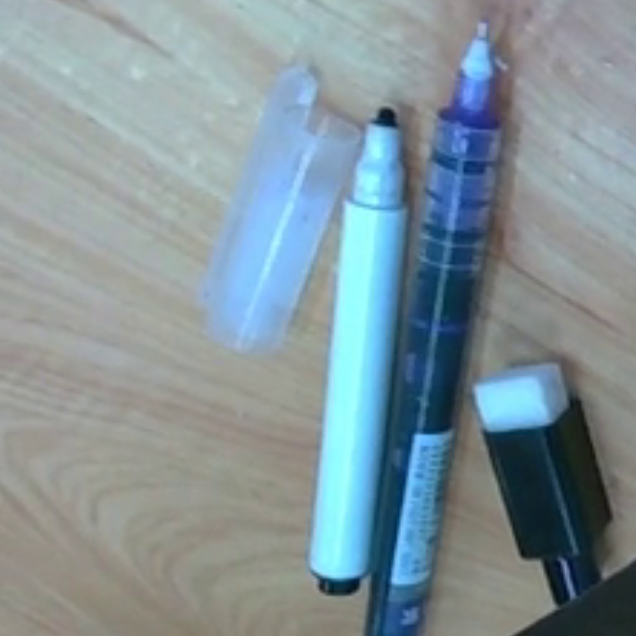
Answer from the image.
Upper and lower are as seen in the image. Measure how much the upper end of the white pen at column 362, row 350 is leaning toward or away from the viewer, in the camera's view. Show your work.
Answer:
Ends: upper column 387, row 110; lower column 338, row 594
Axis, lower to upper (right, down, forward): (0.08, -0.93, -0.36)
Result: 23° toward
